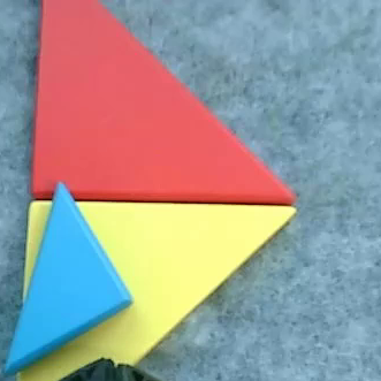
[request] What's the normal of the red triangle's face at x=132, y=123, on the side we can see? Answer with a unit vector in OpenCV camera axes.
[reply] (0.02, -0.34, -0.94)
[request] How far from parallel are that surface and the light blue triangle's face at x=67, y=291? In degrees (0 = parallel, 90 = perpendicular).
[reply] 4°
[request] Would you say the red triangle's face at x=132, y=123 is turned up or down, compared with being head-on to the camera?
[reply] Up
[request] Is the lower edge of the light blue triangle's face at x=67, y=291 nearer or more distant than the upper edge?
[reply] Nearer
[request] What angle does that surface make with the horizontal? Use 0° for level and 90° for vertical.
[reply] 5°
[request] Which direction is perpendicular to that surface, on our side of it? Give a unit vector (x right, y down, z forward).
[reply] (-0.04, -0.34, -0.94)
